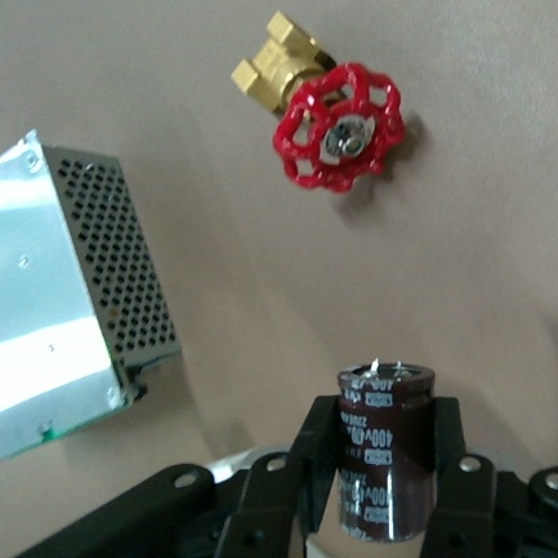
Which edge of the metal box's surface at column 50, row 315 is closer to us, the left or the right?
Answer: Right.
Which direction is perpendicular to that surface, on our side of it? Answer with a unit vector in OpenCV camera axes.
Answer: [-0.56, 0.06, -0.83]
